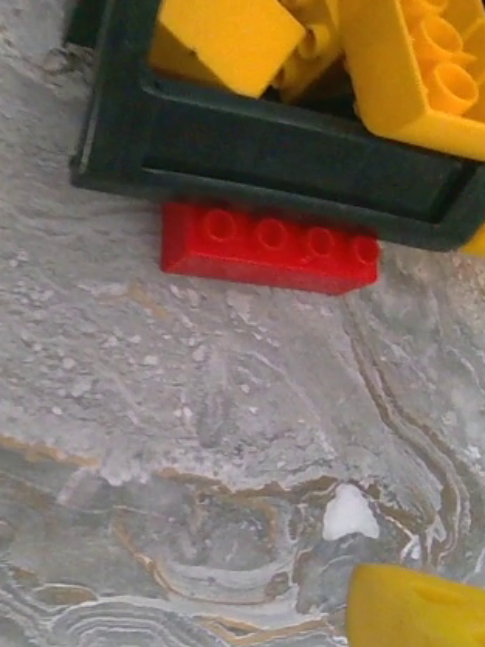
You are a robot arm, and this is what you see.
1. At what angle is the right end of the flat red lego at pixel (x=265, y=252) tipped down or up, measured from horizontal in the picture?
Down by 9 degrees.
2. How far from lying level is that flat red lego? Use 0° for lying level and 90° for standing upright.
1 degree.
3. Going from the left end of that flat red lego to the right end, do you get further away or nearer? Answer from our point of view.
Further away.
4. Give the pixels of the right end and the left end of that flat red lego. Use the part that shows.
(x=379, y=271) and (x=157, y=234)
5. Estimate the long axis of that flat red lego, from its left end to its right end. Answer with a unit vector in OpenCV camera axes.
[0.88, 0.11, 0.46]
